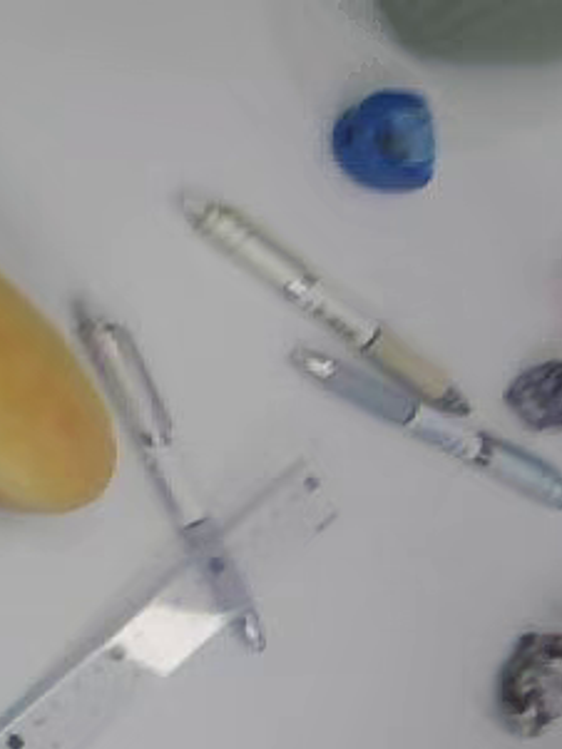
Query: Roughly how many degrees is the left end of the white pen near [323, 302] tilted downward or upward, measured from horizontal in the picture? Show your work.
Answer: Ends: left [181, 195]; right [467, 410]
Result: 37 deg upward.
